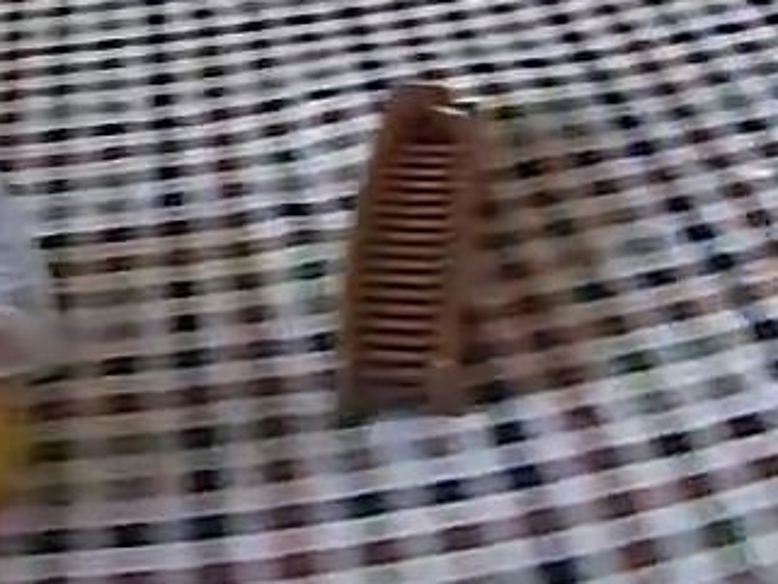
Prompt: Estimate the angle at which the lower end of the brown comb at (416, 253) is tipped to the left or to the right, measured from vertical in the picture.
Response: 7 degrees to the left

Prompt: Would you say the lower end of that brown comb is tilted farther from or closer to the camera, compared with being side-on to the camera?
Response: Closer to the camera

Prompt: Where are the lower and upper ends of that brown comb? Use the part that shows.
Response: (394, 421) and (436, 84)

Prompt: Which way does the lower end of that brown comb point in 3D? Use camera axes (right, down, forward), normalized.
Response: (-0.09, 0.64, -0.77)

